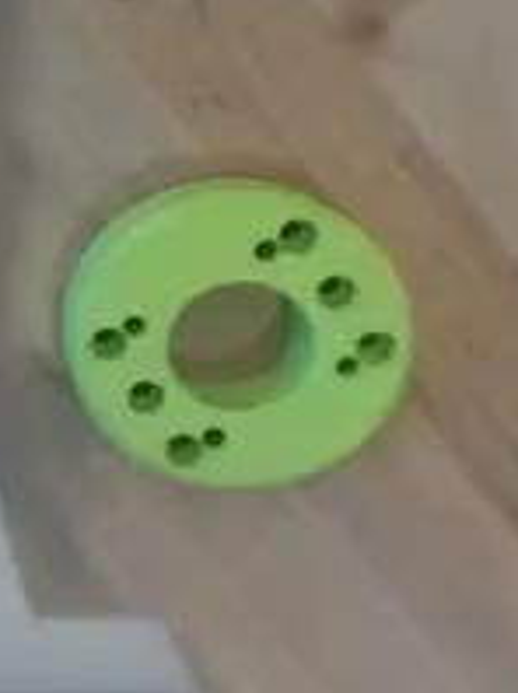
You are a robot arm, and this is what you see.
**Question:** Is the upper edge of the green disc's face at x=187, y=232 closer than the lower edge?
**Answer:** yes

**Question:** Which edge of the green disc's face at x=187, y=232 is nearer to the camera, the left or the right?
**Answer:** the left edge

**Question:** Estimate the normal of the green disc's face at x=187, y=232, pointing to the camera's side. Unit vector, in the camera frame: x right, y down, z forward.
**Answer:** x=0.28, y=0.38, z=-0.88

